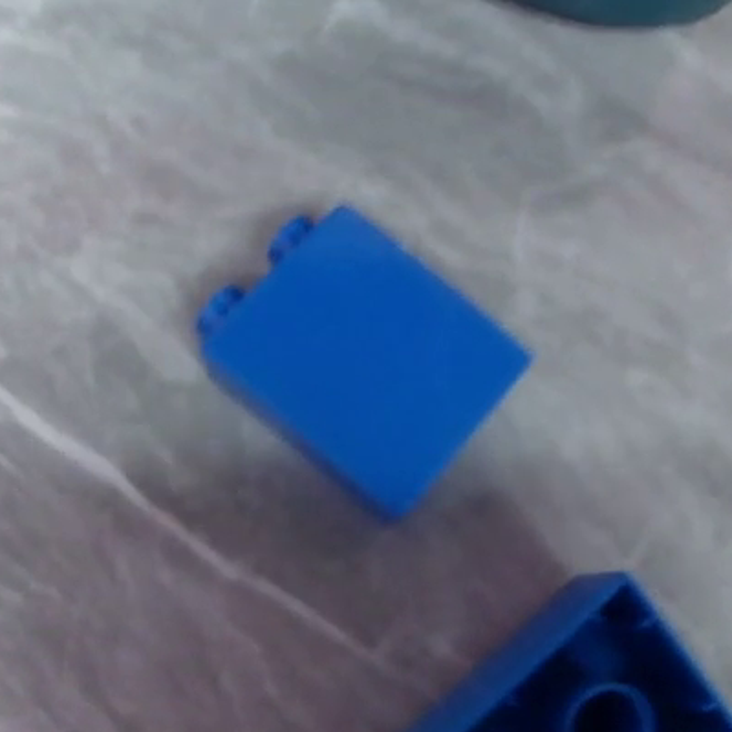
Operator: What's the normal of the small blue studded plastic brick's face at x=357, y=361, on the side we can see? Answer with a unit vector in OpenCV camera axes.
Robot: (0.10, -0.29, -0.95)
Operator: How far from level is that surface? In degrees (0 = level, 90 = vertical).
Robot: 0 deg
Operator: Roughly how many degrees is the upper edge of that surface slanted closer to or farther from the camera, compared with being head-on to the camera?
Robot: farther by 17 deg
